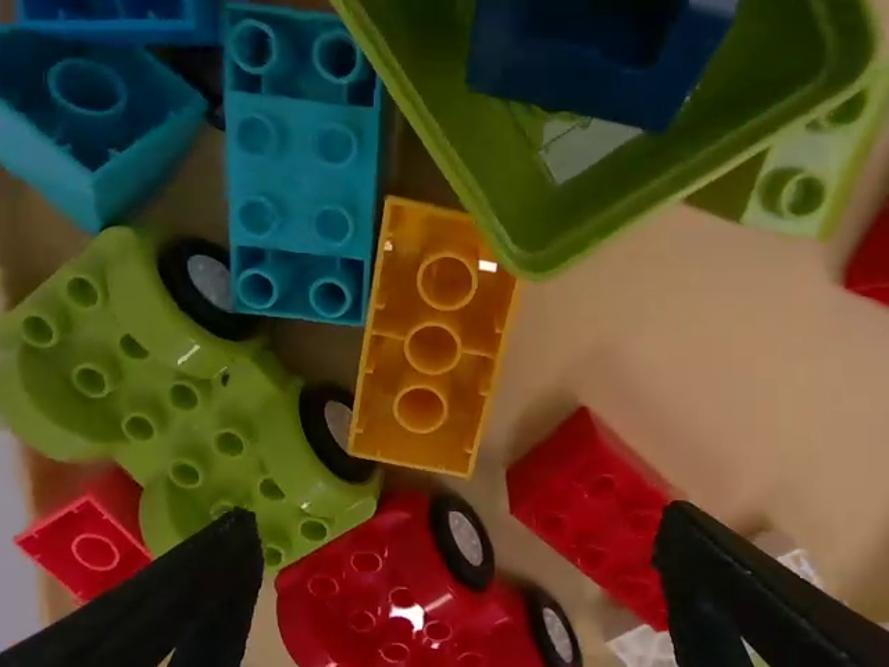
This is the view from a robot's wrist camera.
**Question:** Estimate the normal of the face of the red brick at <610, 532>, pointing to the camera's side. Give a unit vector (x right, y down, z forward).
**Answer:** x=-0.21, y=0.43, z=-0.88

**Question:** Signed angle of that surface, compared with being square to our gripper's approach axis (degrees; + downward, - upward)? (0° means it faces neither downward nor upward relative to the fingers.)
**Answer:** 0

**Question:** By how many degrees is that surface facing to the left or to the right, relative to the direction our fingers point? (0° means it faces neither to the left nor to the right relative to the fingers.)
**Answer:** left by 11 deg

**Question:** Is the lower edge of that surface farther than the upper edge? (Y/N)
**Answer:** Y

